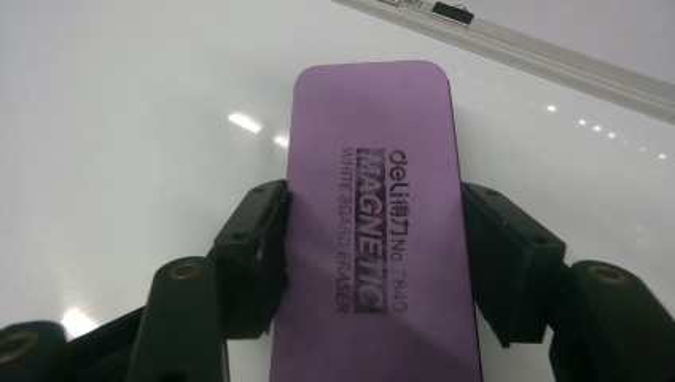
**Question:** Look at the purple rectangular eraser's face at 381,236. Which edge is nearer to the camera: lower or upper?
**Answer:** The lower edge

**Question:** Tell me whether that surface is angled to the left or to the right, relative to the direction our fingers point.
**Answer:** To the left

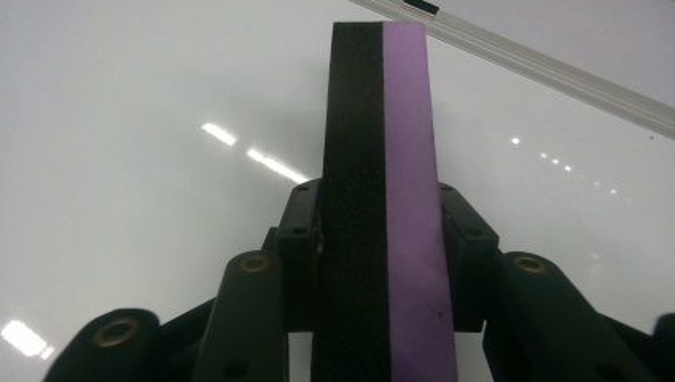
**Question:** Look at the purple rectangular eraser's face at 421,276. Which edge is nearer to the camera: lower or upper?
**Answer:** The lower edge

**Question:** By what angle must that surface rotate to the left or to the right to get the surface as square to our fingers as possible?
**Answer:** Turn it 1° to the left

